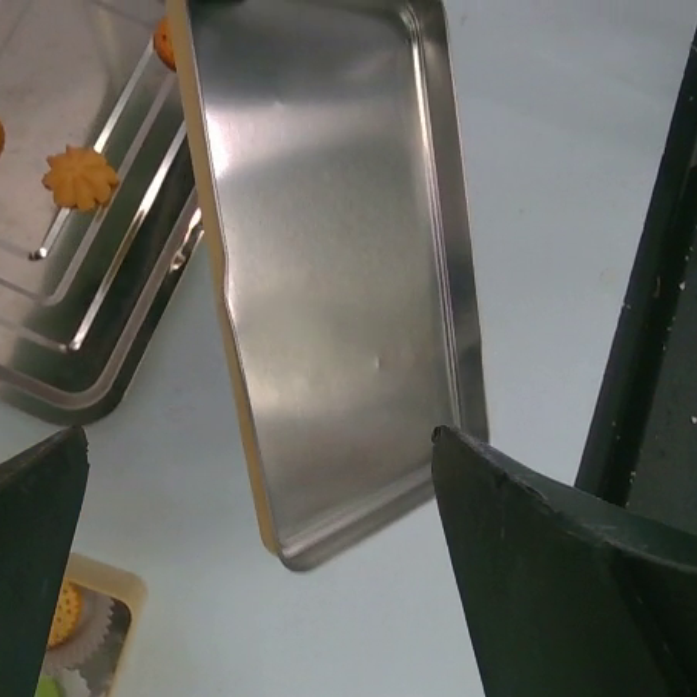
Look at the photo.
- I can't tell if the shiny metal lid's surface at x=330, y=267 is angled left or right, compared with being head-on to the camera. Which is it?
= Right.
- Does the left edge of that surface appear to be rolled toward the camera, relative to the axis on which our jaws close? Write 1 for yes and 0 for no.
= 1
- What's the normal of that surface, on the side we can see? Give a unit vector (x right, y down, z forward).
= x=0.68, y=0.05, z=-0.73
